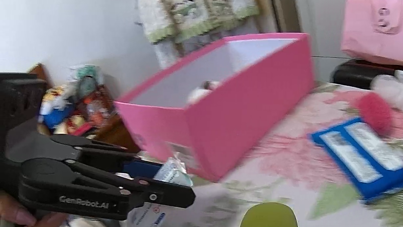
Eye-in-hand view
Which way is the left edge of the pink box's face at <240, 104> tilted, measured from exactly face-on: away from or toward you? toward
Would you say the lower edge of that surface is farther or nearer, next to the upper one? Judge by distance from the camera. farther
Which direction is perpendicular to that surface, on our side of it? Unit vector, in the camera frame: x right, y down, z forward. (0.64, 0.11, -0.76)
